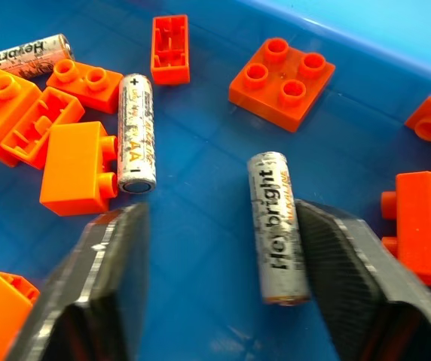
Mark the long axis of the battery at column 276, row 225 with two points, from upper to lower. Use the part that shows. column 265, row 152 and column 287, row 305
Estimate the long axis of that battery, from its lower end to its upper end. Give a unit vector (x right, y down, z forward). x=-0.06, y=-0.92, z=0.38
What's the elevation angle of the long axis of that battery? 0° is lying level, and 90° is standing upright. 2 degrees
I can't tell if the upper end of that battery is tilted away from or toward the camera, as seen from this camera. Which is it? away
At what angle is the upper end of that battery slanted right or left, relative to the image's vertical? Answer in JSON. {"direction": "left", "degrees": 8}
